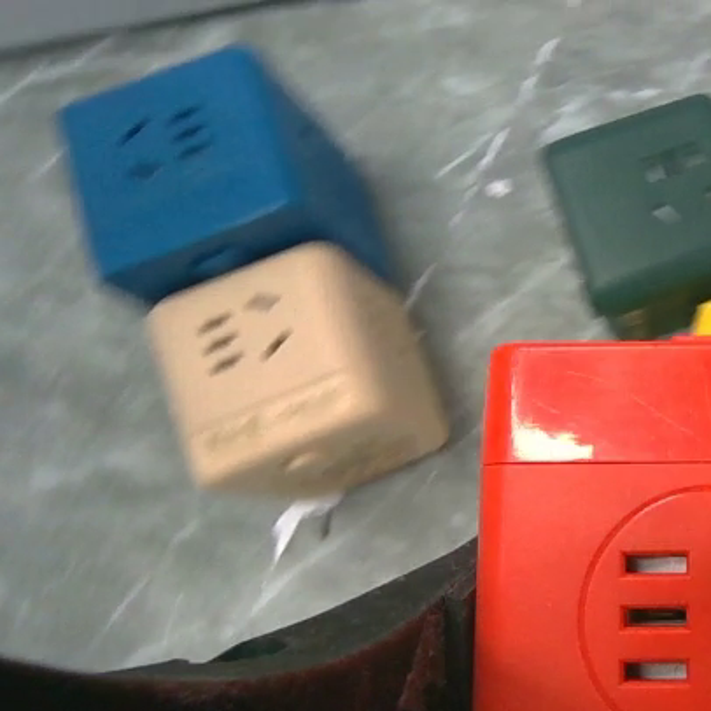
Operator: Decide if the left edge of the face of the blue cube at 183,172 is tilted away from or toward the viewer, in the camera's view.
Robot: away from the viewer
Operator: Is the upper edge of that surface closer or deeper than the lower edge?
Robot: deeper
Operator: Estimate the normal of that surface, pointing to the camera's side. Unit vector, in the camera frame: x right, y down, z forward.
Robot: (-0.44, -0.30, -0.84)
